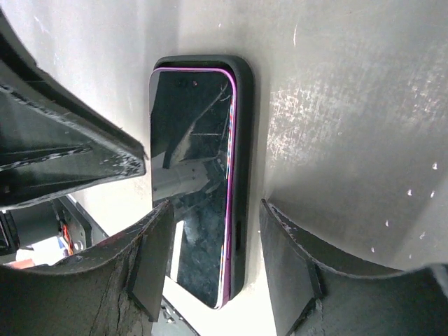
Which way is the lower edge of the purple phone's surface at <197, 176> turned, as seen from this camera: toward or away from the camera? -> away
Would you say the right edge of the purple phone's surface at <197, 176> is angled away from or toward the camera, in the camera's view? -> toward
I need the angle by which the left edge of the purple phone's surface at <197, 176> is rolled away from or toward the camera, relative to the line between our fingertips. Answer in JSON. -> {"direction": "away", "degrees": 43}
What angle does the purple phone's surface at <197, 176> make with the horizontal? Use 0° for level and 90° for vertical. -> 3°
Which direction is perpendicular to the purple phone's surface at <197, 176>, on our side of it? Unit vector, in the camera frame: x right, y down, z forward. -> [-0.67, 0.17, -0.72]
